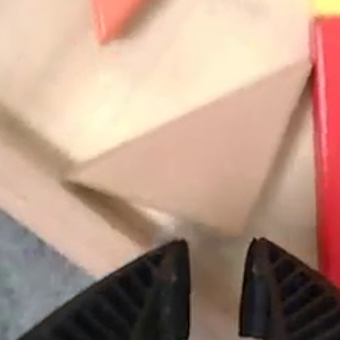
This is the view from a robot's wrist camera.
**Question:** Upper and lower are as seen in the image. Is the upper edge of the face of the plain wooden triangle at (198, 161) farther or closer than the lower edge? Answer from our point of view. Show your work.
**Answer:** Normal (right, down, forward): (-0.02, 0.22, -0.98)
Result: closer

